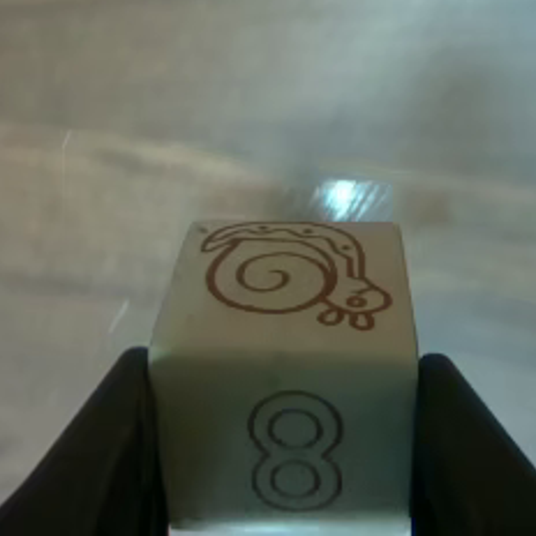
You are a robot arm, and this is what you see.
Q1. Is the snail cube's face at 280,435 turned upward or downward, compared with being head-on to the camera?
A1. Down

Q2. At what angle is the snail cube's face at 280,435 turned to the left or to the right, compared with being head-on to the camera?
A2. 4 deg left

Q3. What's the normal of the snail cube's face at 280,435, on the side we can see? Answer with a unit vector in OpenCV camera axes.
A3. x=-0.08, y=0.47, z=-0.88

